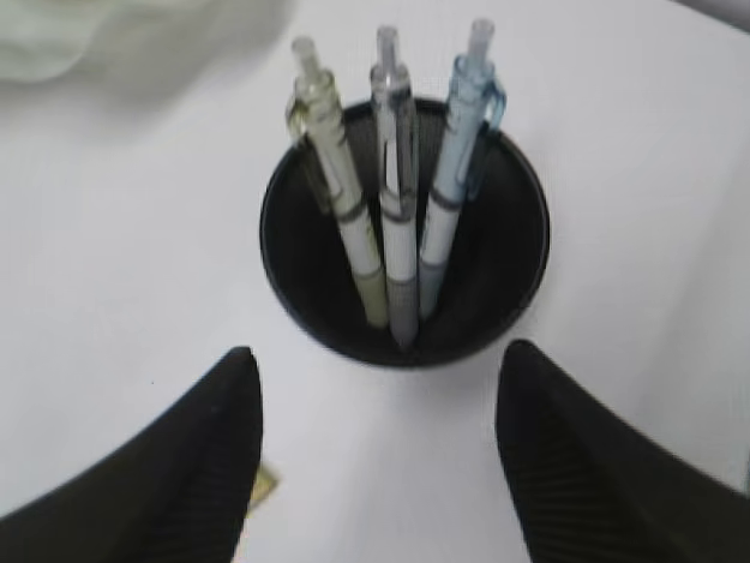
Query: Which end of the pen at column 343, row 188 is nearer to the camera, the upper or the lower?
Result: the upper end
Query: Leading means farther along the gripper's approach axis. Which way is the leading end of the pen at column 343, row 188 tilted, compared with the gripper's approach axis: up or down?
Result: down
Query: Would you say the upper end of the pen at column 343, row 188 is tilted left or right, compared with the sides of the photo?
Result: left
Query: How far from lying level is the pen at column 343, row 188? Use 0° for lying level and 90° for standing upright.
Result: 62°
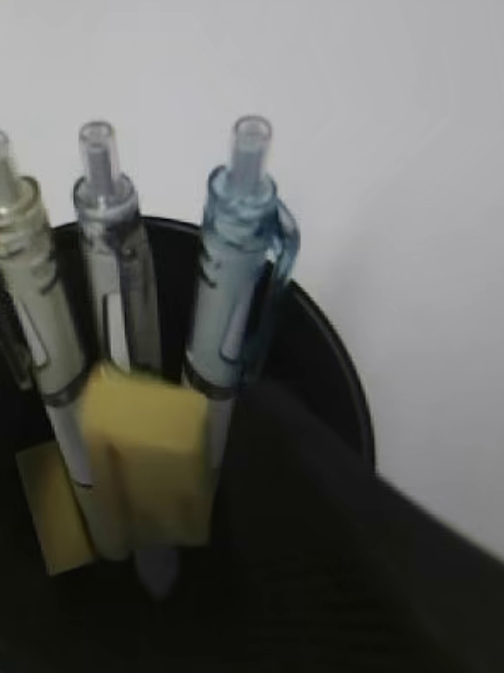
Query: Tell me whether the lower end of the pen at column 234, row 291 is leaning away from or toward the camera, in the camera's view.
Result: away from the camera
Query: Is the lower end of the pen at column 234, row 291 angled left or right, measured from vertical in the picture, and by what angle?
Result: left by 8°
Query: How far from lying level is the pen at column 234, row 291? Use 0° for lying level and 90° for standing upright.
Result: 62°
